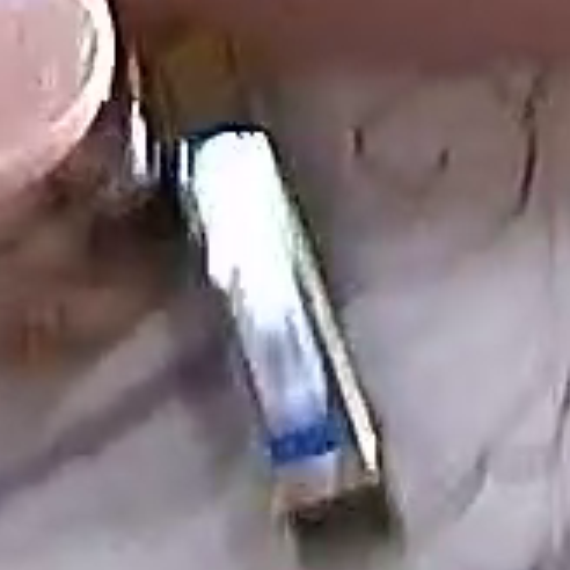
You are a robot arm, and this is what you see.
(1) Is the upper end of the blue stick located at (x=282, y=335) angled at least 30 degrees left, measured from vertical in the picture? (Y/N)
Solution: N
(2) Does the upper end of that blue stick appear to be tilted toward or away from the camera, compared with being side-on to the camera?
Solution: Away.
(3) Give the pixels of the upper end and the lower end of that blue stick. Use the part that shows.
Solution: (x=210, y=123) and (x=356, y=544)
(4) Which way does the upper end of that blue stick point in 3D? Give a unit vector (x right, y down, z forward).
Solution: x=-0.27, y=-0.83, z=0.48
